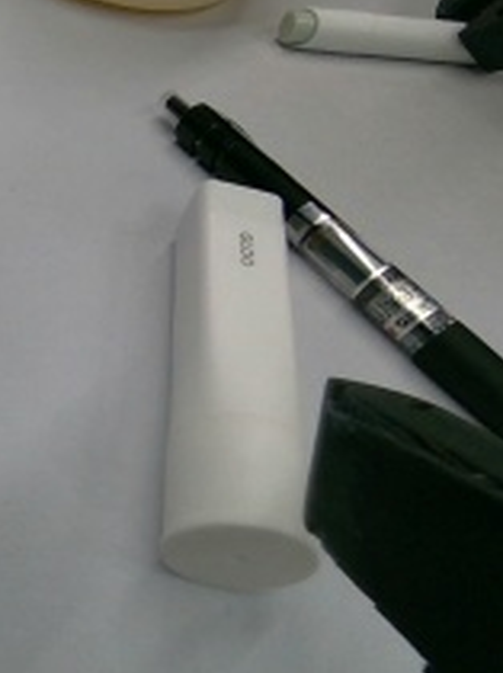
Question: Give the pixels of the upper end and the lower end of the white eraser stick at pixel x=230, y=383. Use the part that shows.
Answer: x=232, y=178 and x=228, y=588

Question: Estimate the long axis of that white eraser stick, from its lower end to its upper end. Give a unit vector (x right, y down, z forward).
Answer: (-0.02, -0.74, 0.67)

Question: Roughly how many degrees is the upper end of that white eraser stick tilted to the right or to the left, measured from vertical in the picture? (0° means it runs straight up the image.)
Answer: to the right by 1 degree

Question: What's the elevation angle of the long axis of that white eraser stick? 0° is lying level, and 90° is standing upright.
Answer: 1 degree

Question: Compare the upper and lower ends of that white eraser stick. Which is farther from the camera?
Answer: the upper end

